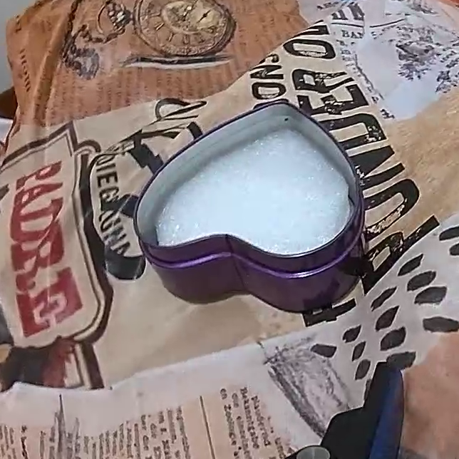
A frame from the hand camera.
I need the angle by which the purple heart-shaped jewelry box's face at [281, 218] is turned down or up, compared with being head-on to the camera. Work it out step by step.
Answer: Normal (right, down, forward): [-0.29, -0.64, -0.71]
Result: 42 degrees up
